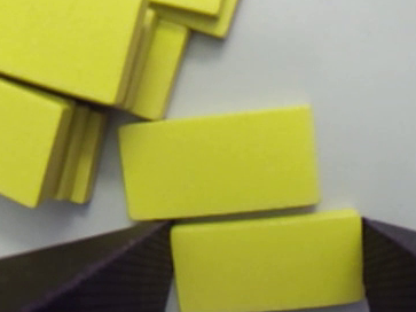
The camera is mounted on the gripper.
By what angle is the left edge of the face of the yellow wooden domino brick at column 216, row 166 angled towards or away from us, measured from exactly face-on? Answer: away by 6 degrees
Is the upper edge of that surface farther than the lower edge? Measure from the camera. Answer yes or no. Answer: no
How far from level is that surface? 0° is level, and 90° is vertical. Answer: 0 degrees
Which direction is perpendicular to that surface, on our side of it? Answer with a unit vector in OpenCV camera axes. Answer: (-0.12, 0.15, -0.98)
